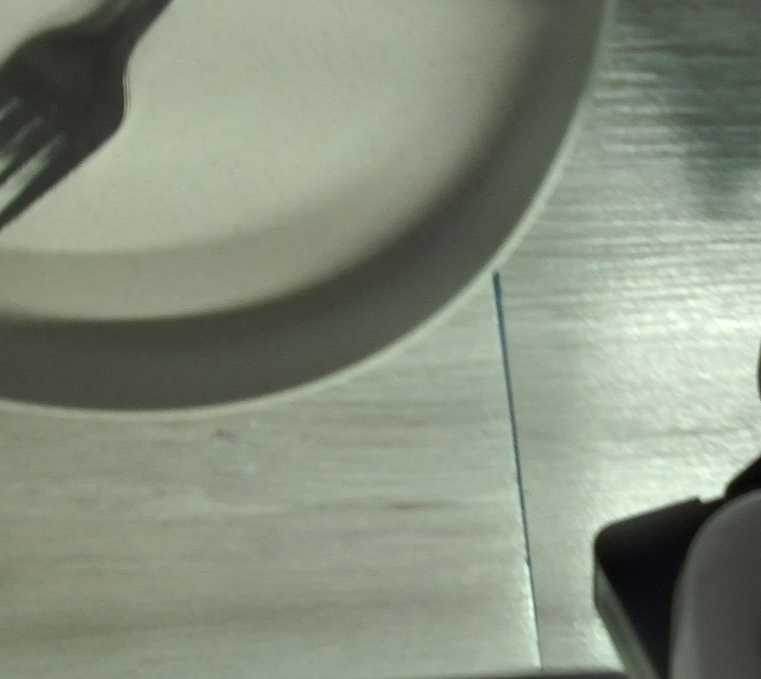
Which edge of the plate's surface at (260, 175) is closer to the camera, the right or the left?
Right
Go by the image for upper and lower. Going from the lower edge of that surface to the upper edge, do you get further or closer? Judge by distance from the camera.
Closer
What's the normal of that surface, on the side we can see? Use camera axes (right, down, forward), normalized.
(-0.20, 0.54, -0.82)
